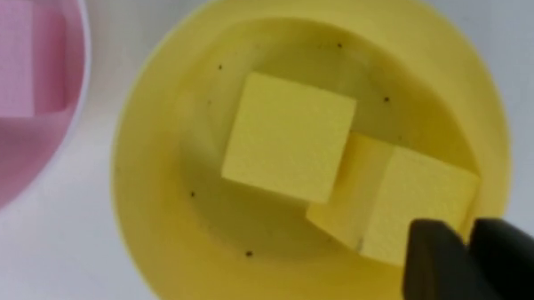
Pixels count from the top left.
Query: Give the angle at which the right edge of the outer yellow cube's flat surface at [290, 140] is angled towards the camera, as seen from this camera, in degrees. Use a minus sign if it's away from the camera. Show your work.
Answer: Normal (right, down, forward): [0.09, 0.14, -0.99]
Result: -8
